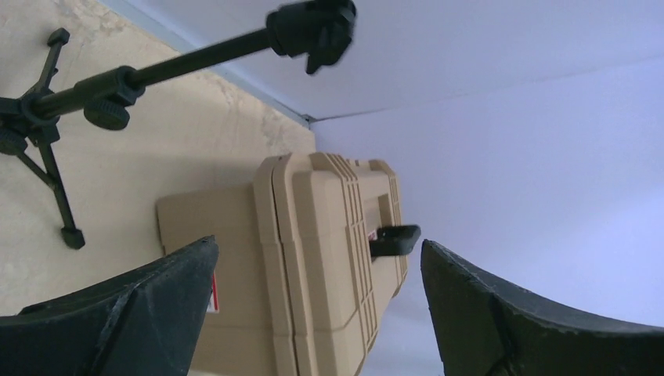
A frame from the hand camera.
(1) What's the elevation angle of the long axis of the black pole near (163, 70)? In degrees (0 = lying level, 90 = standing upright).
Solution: 86°
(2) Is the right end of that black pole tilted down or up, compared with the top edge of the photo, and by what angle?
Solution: 16° up
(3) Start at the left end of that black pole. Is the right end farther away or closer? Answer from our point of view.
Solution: closer
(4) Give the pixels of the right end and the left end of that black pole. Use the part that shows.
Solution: (270, 38) and (30, 109)
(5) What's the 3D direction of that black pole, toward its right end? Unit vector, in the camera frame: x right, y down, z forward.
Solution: (0.95, -0.14, -0.29)
